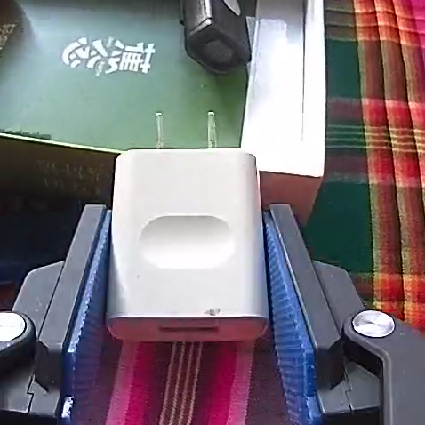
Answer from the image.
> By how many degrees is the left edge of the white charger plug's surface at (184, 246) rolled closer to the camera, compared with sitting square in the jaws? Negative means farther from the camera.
-2
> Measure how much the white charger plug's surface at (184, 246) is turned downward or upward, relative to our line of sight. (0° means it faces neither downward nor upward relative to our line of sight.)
16° up
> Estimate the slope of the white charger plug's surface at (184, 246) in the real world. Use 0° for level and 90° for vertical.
9°
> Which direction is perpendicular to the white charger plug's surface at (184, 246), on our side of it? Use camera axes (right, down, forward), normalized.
(0.02, -0.34, -0.94)
